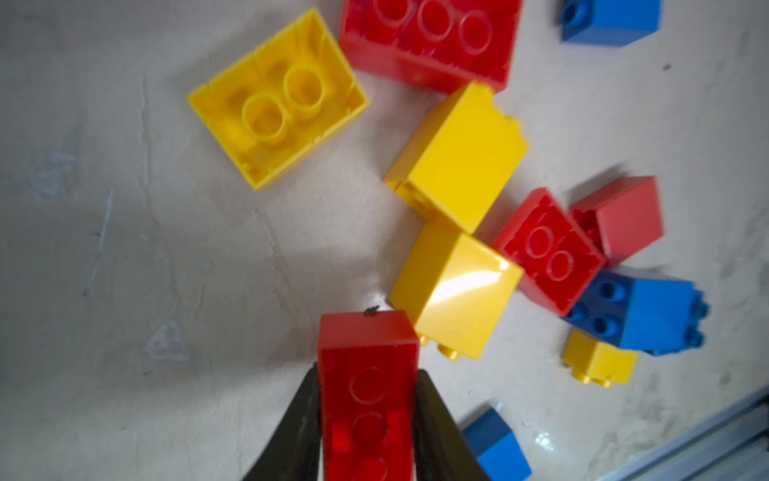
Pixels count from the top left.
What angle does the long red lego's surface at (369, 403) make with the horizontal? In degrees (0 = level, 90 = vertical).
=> 8°
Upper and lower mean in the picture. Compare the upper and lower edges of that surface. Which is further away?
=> Lower
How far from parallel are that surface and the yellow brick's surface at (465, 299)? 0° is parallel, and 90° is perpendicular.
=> 8°
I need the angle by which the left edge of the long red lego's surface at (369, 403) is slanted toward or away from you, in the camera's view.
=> Toward by 6°
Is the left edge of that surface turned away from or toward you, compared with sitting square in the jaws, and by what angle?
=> Toward by 4°
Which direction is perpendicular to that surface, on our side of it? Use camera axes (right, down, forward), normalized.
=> x=0.13, y=0.13, z=-0.98
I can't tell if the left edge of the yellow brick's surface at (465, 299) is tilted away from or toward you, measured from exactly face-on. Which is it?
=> Toward
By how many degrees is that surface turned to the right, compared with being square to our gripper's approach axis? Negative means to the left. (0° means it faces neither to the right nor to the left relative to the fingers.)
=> 12
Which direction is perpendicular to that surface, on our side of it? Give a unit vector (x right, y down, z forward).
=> x=0.26, y=0.15, z=-0.95
